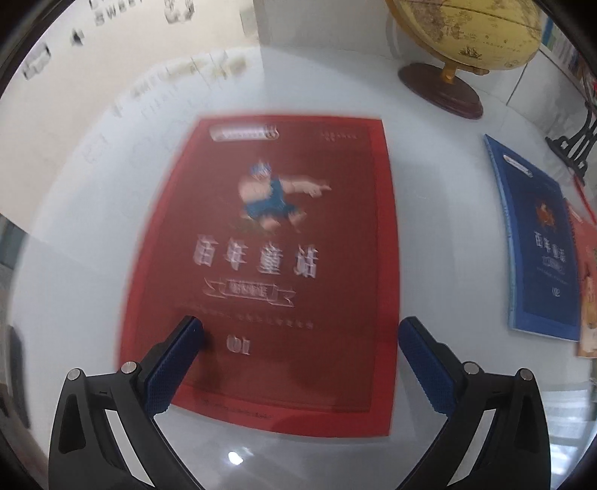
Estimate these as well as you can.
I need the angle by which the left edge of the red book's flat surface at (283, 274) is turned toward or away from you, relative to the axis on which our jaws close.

3° away

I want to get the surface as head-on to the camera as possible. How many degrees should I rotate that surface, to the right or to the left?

turn it 6° right

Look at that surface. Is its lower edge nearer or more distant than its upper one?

nearer

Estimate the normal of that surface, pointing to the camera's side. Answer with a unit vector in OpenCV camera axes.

(-0.04, -0.38, -0.92)

